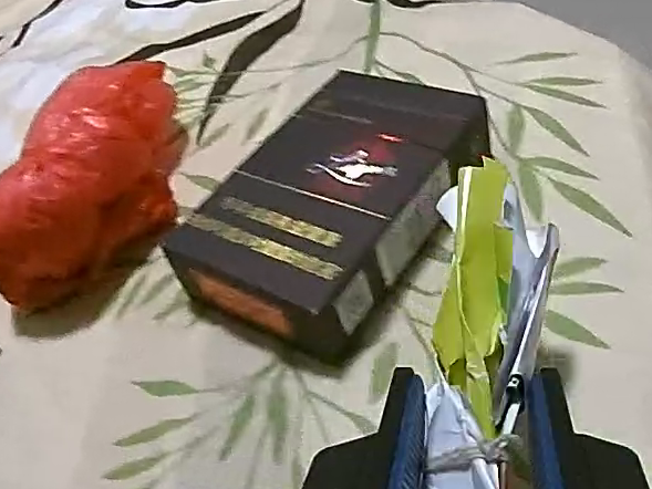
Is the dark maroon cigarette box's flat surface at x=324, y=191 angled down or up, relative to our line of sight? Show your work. Normal (right, down, forward): (-0.23, -0.68, -0.69)
Result: up
